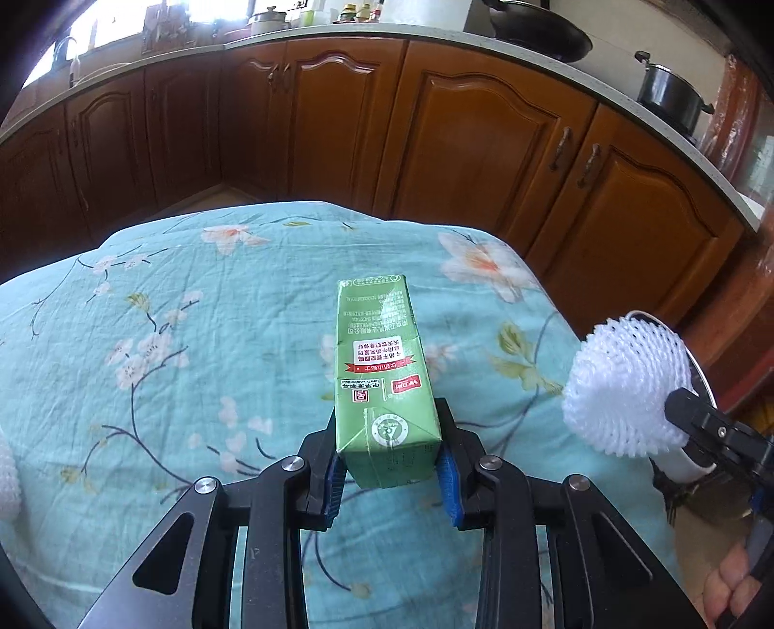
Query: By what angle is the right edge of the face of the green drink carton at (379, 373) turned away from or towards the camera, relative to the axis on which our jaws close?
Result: towards the camera by 5°
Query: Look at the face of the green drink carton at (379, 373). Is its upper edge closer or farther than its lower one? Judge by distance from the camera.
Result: farther
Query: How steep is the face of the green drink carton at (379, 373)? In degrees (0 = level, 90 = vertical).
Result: 15°
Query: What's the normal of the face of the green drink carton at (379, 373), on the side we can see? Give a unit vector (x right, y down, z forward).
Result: [-0.09, -0.71, -0.70]
